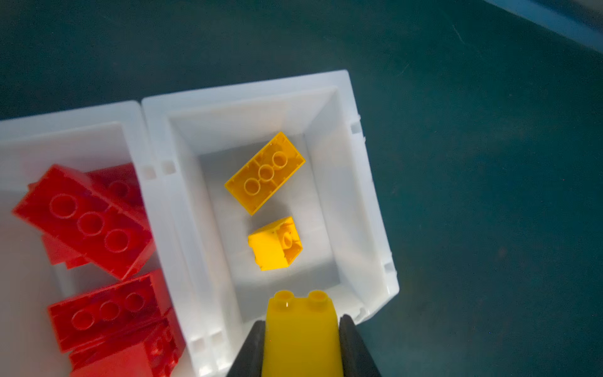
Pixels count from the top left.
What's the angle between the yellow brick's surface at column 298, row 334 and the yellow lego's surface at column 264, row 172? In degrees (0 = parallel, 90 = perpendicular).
37°
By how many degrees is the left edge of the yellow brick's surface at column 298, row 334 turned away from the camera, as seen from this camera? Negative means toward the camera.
1
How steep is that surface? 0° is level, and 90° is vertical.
38°
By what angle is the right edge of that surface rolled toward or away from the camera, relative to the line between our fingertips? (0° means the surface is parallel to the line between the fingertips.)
2° toward the camera
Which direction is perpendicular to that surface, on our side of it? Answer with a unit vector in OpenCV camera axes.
x=-0.01, y=-0.66, z=-0.75
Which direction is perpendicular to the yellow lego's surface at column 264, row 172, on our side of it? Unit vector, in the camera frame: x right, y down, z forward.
x=0.23, y=-0.11, z=-0.97
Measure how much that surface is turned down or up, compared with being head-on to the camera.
10° up
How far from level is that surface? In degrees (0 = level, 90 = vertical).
2°
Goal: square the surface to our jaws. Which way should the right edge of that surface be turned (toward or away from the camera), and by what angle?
turn it 12° toward the camera
